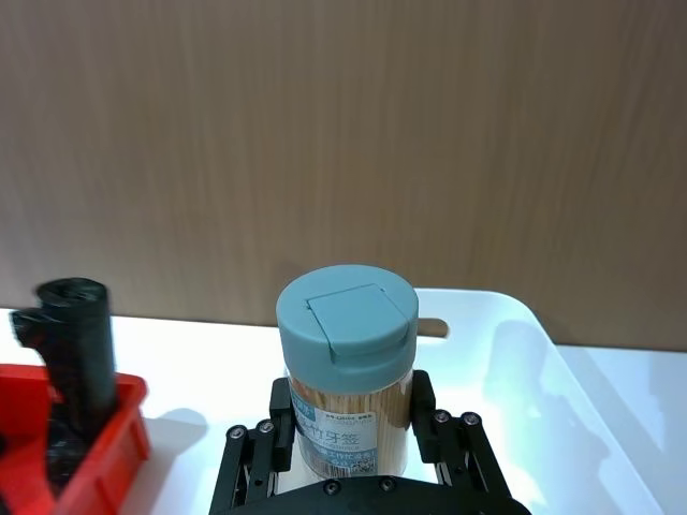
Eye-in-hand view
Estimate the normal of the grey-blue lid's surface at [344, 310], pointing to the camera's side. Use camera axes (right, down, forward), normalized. x=-0.03, y=-0.88, z=-0.47
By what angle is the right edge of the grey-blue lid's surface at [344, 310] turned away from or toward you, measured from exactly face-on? 3° toward.
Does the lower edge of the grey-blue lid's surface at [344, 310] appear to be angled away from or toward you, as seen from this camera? Toward.
